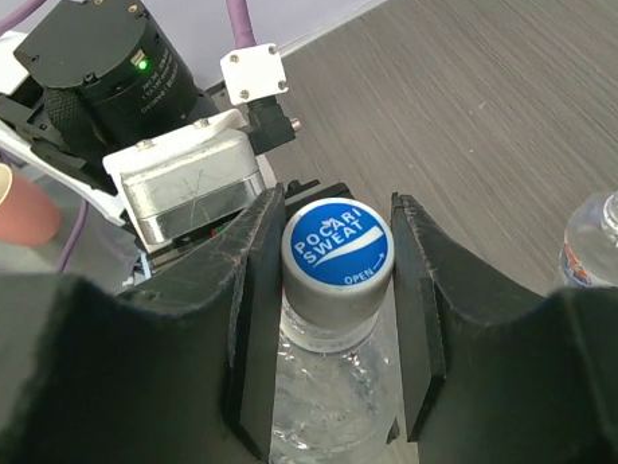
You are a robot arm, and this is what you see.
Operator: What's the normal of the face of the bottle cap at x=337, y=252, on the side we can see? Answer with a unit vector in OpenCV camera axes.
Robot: (0.05, -0.57, -0.82)
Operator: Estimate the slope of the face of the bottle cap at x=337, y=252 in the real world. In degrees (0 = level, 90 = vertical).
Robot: 23°
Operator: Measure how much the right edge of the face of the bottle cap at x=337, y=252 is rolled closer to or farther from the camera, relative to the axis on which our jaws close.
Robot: 6° farther from the camera
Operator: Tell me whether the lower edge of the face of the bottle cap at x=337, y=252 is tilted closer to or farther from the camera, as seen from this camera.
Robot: closer to the camera
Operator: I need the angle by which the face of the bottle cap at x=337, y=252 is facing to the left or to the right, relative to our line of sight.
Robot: 6° to the right
